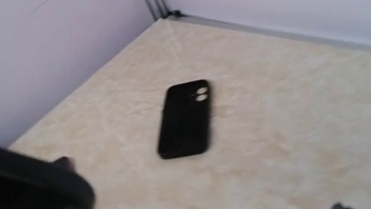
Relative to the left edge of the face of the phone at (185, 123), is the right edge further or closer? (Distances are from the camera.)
Closer
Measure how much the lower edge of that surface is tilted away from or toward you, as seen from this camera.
46 degrees toward
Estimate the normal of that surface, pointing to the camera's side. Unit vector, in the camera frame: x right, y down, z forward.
(-0.32, -0.71, -0.63)
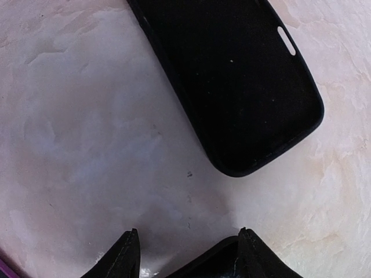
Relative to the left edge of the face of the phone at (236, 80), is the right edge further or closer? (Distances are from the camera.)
Further
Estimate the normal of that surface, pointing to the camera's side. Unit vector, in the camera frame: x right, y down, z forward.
(0.13, -0.03, -0.99)
